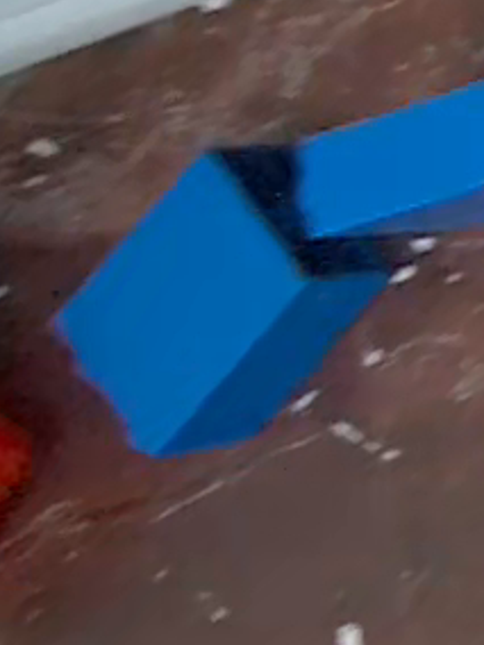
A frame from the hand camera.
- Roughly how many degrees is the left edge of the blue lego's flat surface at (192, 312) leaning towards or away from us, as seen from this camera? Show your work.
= Normal (right, down, forward): [-0.78, 0.05, -0.62]
Result: 52 degrees away
